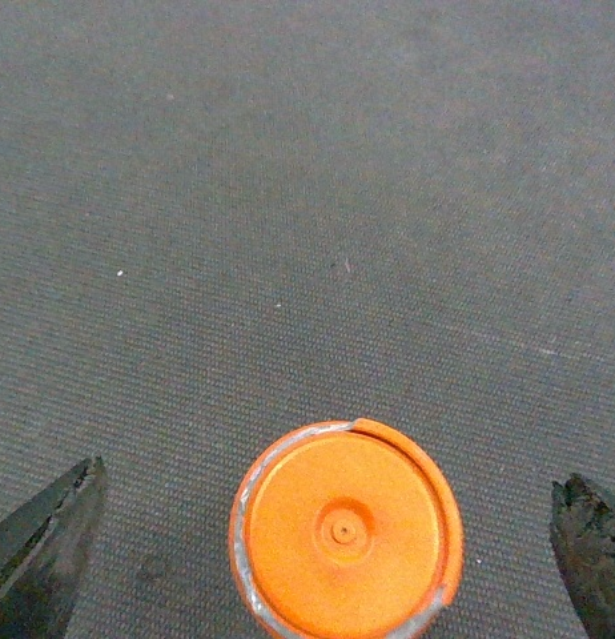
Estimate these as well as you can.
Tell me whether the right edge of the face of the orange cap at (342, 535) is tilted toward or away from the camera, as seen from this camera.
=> Away
